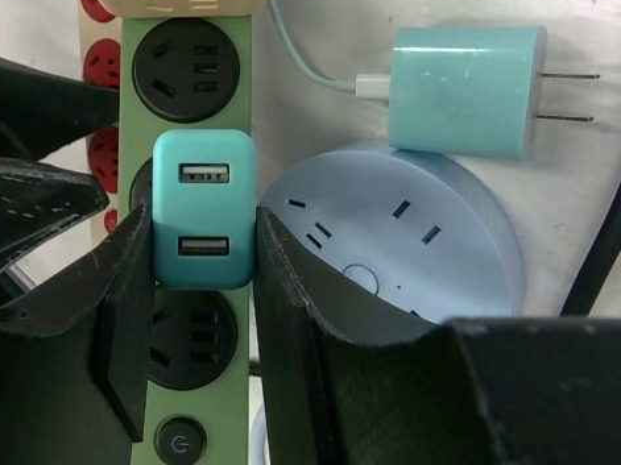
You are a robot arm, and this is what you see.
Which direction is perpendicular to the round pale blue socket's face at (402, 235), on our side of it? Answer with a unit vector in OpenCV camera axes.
(-0.45, 0.20, -0.87)
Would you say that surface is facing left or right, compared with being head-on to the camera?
left
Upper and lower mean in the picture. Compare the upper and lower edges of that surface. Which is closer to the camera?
upper
